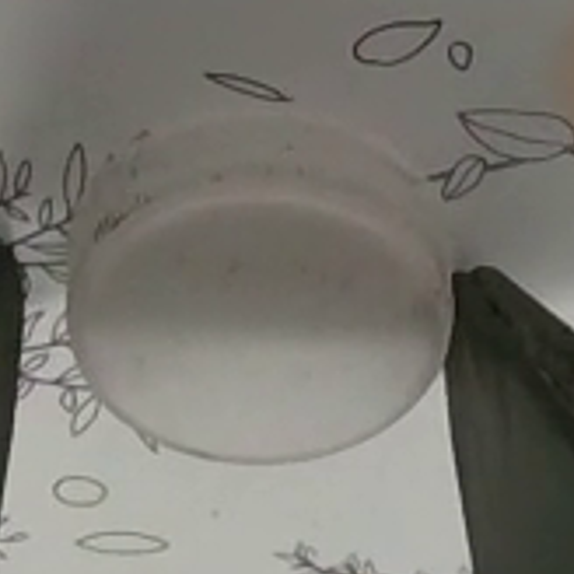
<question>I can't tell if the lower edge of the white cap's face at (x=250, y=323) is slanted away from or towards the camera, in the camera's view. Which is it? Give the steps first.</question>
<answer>Normal (right, down, forward): x=0.06, y=0.61, z=-0.79
Result: Away from the camera</answer>
